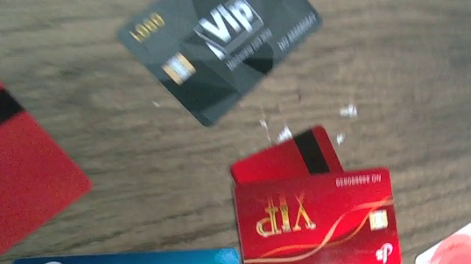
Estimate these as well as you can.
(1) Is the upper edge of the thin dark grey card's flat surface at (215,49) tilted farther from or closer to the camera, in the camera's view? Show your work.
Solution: Normal (right, down, forward): [0.22, -0.25, -0.94]
Result: Farther
